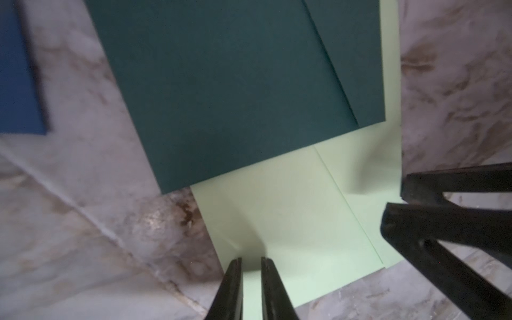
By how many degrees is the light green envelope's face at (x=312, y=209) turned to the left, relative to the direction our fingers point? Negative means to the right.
-11
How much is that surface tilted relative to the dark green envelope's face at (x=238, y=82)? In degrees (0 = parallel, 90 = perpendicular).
1 deg
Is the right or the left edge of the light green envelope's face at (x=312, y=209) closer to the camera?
the left edge
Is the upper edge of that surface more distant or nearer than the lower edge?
nearer
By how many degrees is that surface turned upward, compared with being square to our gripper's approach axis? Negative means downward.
13
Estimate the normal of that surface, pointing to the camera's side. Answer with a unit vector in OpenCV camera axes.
(0.19, 0.21, -0.96)
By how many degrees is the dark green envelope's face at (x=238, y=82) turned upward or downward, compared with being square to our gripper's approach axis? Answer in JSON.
{"direction": "up", "degrees": 13}
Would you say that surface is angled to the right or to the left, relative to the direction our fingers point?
right
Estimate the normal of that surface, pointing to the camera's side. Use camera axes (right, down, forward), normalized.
(0.20, 0.21, -0.96)
